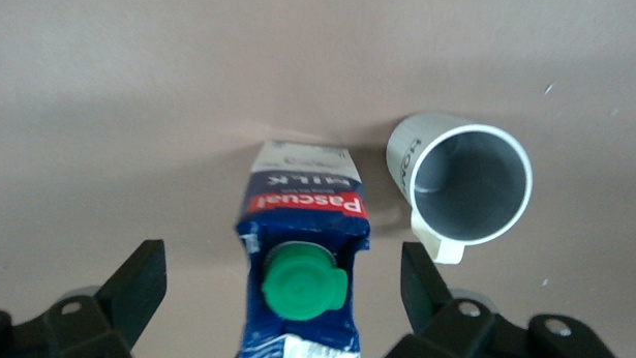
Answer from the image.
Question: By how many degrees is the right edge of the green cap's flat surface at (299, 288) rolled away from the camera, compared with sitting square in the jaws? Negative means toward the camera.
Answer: 1

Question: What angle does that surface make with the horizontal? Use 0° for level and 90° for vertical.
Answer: 9°

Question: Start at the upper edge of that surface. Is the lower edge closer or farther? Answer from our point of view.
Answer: farther

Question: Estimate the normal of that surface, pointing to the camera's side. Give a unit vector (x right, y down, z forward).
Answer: [0.03, 0.13, -0.99]

